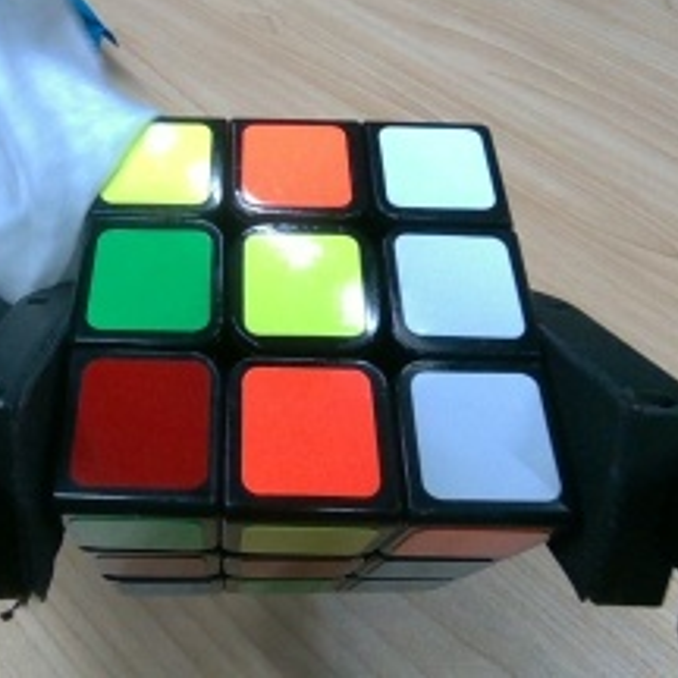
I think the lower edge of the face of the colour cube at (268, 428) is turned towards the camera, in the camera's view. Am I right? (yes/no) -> Yes.
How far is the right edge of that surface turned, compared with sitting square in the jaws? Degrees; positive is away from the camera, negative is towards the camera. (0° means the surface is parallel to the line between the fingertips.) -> 0
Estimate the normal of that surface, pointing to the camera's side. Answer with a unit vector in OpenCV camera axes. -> x=0.17, y=-0.45, z=-0.88
